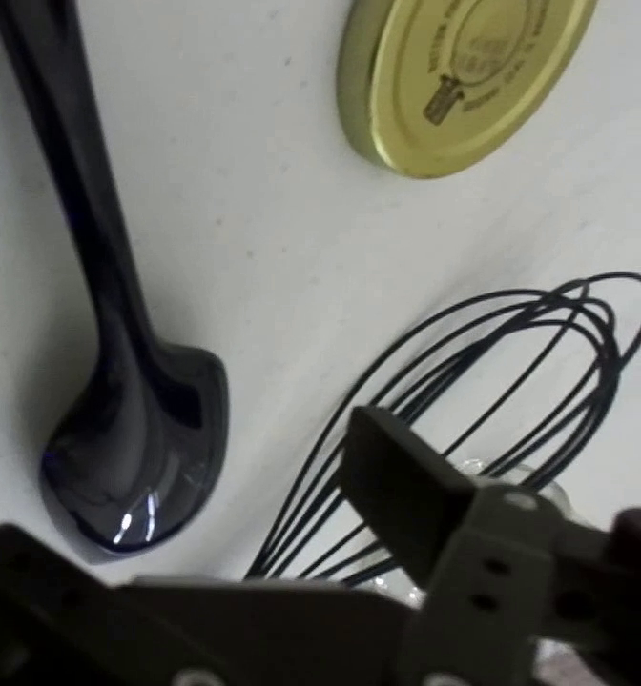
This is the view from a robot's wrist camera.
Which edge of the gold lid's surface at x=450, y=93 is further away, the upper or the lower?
lower
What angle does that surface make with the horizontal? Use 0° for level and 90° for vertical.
2 degrees
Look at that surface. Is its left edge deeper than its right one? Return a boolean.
false
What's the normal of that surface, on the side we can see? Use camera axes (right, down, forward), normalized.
[0.65, 0.50, -0.57]
